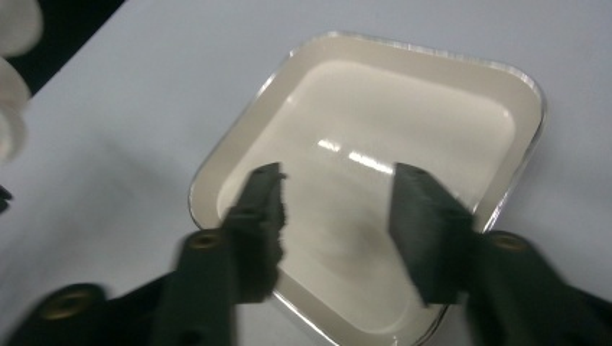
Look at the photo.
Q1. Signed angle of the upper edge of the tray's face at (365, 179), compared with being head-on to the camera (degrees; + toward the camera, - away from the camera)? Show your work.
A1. Normal (right, down, forward): (-0.35, -0.44, -0.83)
Result: -25

